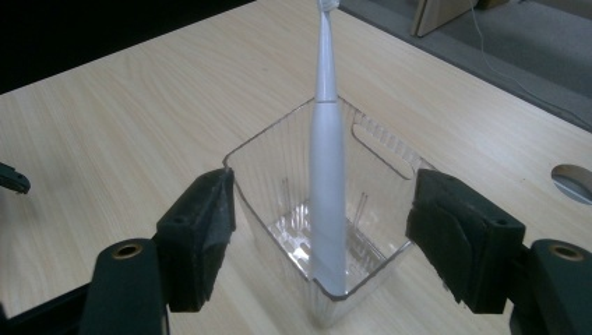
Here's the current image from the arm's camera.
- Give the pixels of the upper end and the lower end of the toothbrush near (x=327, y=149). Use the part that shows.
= (x=326, y=0) and (x=327, y=292)
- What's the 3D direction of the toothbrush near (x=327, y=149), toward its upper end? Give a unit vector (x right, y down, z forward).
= [-0.01, -1.00, -0.02]
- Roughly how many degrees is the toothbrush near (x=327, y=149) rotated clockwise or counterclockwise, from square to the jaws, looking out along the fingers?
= 1 degree CCW.
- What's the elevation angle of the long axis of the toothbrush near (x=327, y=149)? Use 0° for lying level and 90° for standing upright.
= 39 degrees.
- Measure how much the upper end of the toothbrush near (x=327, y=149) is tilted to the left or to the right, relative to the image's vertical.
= 0 degrees.
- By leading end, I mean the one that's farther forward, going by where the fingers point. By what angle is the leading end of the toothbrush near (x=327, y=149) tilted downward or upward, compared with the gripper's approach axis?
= 73 degrees up.
